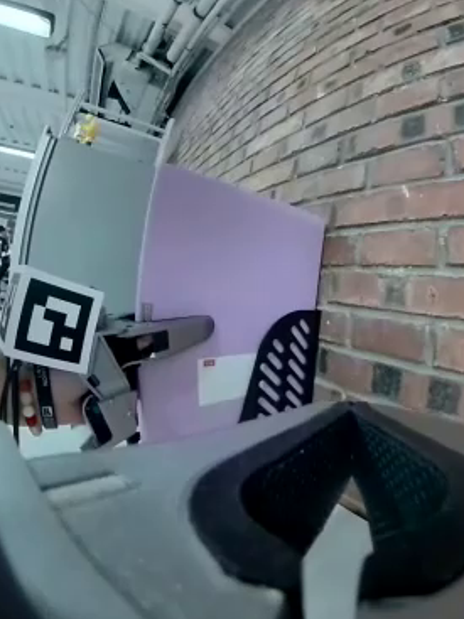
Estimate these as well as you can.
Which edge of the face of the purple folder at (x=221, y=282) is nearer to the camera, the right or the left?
Left.

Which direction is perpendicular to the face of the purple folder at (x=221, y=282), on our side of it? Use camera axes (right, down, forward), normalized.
[0.43, 0.17, -0.88]

